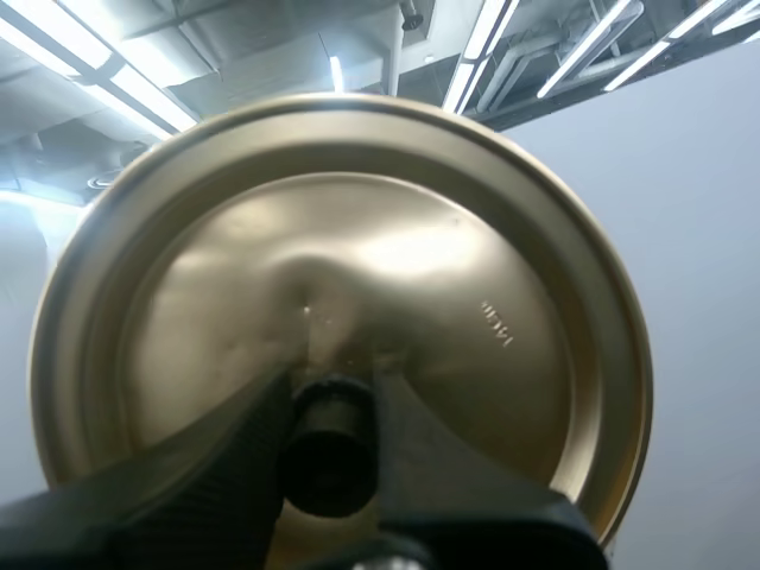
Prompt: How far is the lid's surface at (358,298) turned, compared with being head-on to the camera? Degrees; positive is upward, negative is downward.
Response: -5

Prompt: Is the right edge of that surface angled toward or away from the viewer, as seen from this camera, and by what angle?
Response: 5° toward.

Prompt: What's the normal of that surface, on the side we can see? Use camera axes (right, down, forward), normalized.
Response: (-0.03, 0.06, -1.00)

